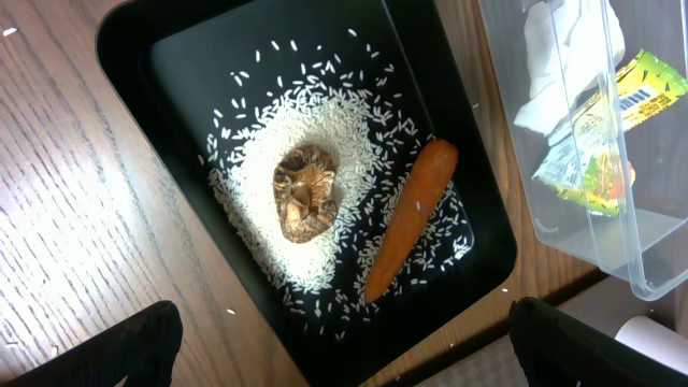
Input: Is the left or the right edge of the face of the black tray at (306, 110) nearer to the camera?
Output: the left edge
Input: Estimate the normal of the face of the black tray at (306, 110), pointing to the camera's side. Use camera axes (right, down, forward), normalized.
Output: x=0.31, y=0.17, z=-0.93
